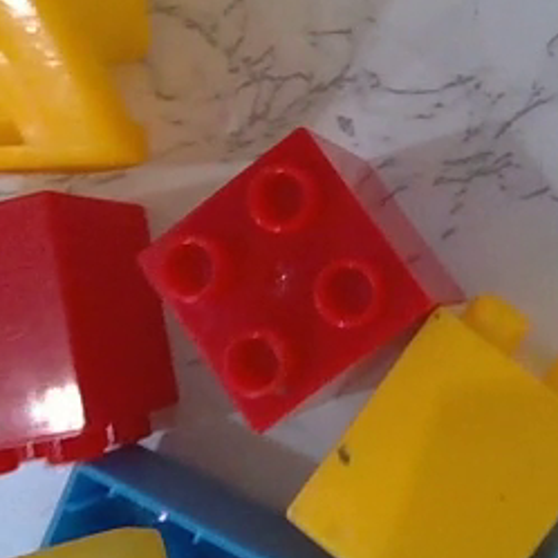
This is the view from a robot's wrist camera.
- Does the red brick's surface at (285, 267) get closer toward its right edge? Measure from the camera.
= Yes
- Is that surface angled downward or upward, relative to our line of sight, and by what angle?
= Down by 3°
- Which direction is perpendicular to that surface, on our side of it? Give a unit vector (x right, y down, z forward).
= [-0.29, 0.06, -0.95]
